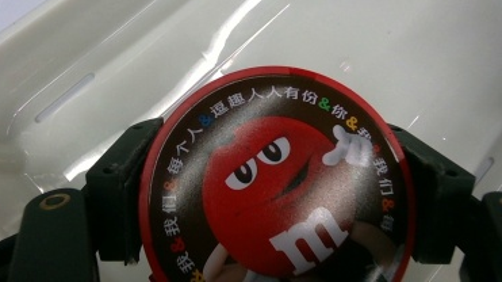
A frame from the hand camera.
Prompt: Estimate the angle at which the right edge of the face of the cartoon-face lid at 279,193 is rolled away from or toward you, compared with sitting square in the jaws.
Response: 1° away.

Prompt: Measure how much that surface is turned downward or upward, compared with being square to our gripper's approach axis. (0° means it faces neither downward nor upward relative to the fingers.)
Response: 25° up.

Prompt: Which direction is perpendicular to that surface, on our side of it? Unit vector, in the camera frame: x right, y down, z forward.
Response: (0.06, -0.06, -1.00)

